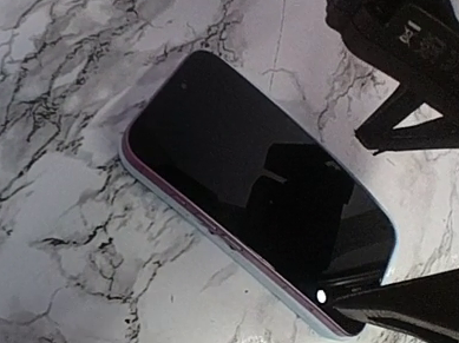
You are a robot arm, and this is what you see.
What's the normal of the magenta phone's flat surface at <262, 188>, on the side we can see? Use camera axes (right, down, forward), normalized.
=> x=0.47, y=-0.27, z=-0.84
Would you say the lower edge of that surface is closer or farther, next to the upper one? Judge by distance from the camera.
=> closer
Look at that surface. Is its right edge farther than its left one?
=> yes
